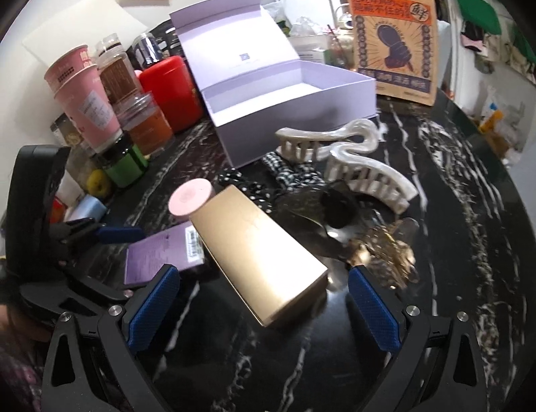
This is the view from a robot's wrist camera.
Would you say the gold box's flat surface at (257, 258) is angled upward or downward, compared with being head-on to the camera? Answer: Up.
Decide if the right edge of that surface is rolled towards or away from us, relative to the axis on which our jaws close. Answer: Towards.
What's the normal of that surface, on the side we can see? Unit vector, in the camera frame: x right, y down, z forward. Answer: x=-0.28, y=-0.61, z=-0.74
